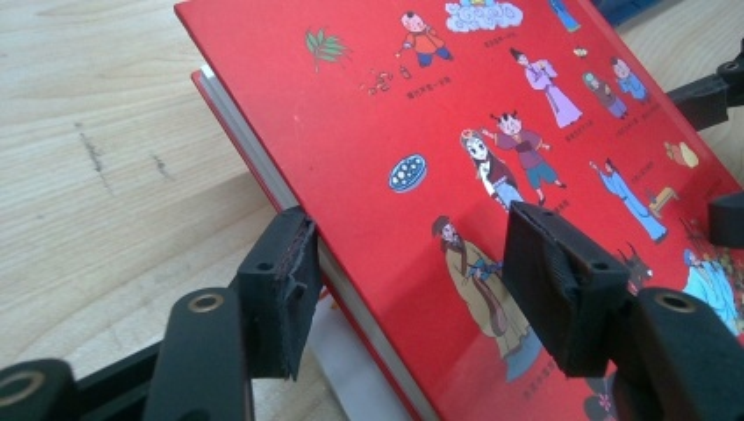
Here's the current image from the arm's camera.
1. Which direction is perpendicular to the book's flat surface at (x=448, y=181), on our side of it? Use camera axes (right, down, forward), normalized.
(0.31, -0.29, -0.90)
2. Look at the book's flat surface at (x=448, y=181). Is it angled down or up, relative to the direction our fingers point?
up
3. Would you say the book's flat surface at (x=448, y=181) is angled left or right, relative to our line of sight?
right
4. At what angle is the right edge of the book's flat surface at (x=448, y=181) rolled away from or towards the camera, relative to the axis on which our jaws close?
away by 18°
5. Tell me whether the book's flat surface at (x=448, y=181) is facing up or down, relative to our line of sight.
up
